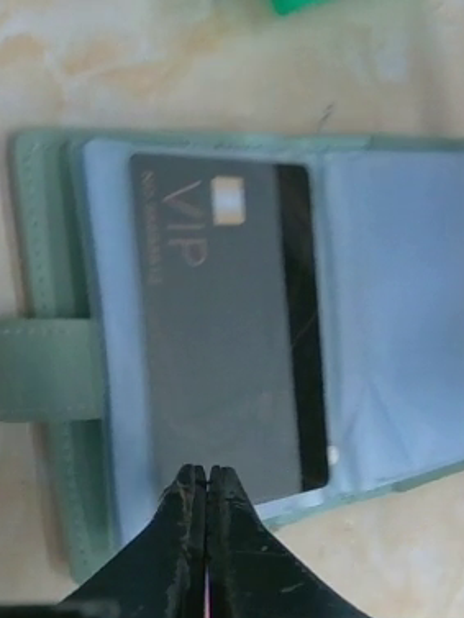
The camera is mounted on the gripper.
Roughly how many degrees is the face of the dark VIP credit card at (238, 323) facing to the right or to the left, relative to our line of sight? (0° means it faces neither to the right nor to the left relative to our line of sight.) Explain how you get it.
Normal (right, down, forward): x=0.56, y=-0.04, z=-0.83
Result: 35 degrees right
